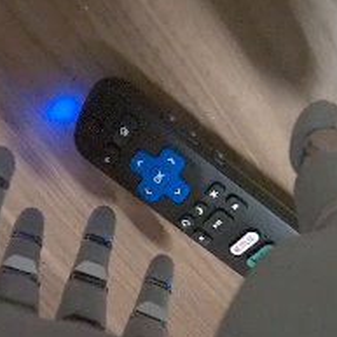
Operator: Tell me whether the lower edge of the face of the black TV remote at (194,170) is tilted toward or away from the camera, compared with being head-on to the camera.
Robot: Away.
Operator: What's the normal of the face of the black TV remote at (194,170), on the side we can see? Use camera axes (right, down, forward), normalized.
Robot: x=-0.27, y=0.51, z=-0.82
